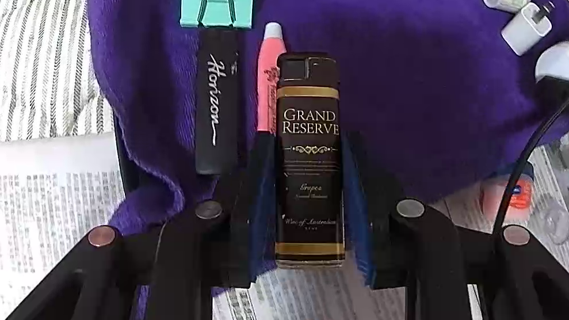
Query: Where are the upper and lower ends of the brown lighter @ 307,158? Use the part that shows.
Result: 303,51 and 312,265
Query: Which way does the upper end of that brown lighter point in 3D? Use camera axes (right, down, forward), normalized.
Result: x=-0.02, y=-0.98, z=0.17
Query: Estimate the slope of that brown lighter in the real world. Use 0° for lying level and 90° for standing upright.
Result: 4 degrees
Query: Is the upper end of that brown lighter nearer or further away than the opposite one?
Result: Further away
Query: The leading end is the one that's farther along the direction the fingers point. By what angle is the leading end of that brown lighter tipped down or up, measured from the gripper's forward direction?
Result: 47 degrees up
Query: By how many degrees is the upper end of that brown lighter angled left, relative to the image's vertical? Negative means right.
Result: 2
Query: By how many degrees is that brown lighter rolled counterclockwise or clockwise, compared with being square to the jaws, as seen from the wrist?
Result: 3 degrees counterclockwise
